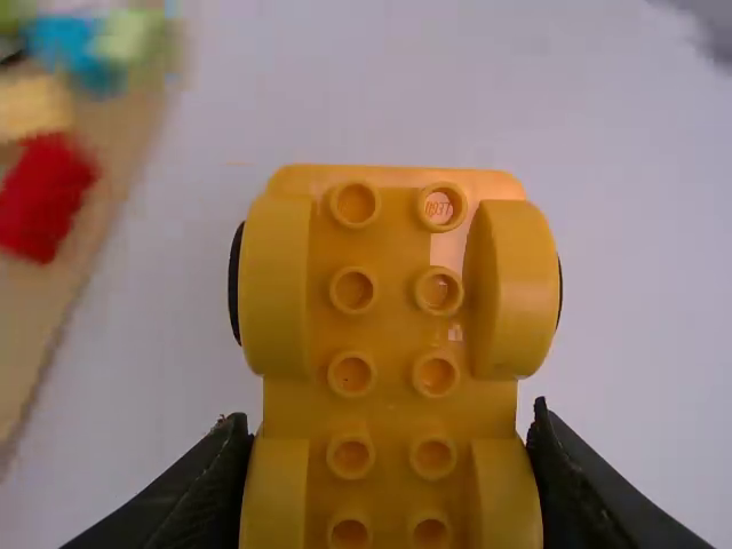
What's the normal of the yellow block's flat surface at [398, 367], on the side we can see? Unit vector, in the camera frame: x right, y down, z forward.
(0.03, 0.01, -1.00)
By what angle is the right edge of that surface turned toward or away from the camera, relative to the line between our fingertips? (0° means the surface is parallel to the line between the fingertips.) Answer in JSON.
{"direction": "away", "degrees": 3}
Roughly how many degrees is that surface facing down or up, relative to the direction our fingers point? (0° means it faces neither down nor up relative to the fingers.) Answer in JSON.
{"direction": "up", "degrees": 25}
